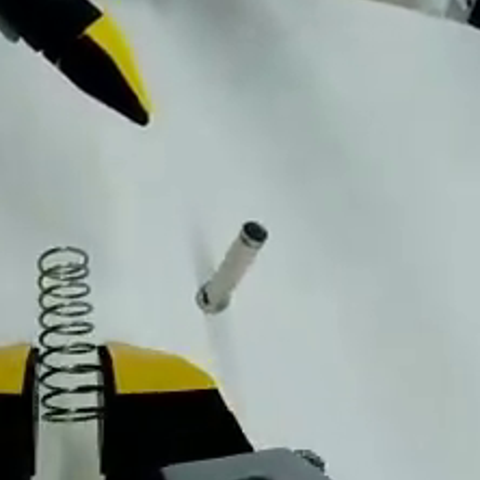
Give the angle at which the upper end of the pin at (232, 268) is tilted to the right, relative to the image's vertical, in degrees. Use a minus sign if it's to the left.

33

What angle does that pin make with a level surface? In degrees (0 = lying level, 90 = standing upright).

89 degrees.

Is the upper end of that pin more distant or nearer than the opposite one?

Nearer.

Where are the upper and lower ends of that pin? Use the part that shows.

(260, 223) and (203, 312)

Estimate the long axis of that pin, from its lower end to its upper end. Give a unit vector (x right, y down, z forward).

(0.33, -0.56, -0.76)

